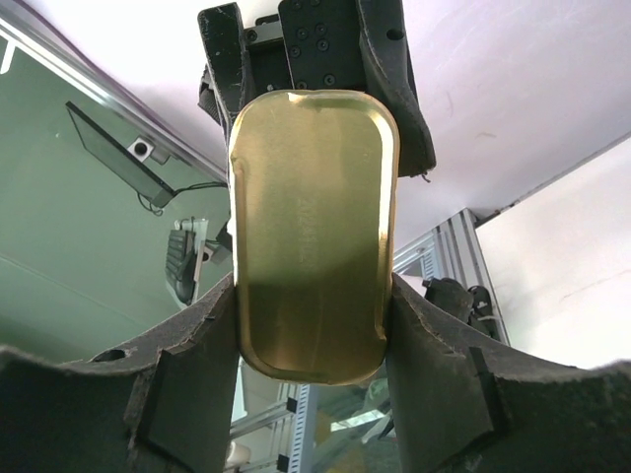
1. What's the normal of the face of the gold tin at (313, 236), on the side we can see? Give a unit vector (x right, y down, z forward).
x=-0.09, y=0.22, z=-0.97
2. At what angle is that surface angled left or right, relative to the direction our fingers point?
Left by 7 degrees.
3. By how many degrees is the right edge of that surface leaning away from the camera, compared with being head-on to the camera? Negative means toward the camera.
-6
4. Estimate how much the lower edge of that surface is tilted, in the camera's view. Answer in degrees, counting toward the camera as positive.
-13
